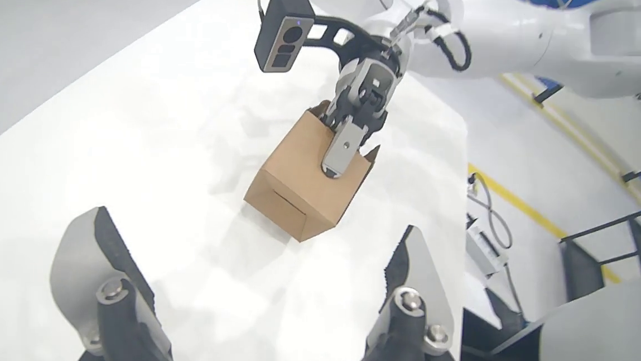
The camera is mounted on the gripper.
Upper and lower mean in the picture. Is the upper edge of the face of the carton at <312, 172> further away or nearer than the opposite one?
Further away
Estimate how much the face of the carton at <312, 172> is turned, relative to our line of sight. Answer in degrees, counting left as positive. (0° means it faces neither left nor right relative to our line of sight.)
-27
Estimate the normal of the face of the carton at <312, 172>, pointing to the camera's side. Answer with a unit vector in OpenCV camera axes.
(0.44, -0.36, -0.82)
